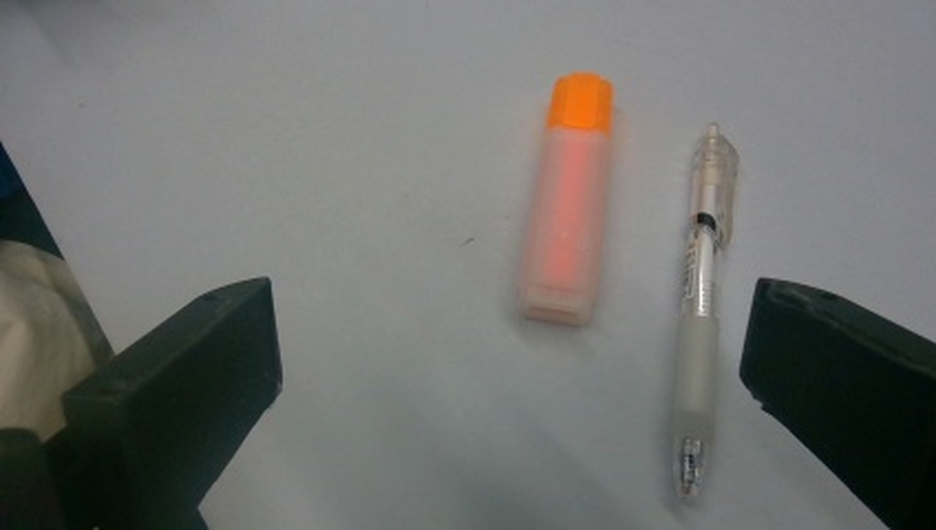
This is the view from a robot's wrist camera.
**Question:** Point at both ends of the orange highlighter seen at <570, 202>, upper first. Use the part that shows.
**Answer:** <590, 73> and <551, 322>

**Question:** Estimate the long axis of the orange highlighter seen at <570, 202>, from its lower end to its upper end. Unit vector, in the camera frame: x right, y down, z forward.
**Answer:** [0.23, -0.85, 0.48]

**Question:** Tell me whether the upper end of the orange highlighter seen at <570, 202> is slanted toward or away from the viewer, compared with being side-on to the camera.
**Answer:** Away

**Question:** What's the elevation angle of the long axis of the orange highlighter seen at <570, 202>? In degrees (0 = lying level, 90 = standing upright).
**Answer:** 3°

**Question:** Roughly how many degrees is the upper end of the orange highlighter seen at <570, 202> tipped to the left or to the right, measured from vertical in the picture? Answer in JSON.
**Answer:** {"direction": "right", "degrees": 9}

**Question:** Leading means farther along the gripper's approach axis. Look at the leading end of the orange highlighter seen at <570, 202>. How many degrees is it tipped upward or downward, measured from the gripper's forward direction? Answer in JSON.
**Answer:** {"direction": "up", "degrees": 42}

